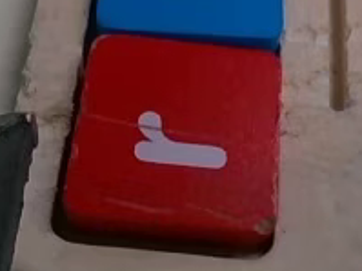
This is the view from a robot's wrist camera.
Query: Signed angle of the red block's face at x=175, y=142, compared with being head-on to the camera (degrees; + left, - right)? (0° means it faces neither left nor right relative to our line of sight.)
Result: -2
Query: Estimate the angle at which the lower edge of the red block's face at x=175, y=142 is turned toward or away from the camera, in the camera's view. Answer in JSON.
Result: {"direction": "toward", "degrees": 24}
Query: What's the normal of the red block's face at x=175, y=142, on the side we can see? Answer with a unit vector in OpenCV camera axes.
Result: (0.04, -0.42, -0.91)
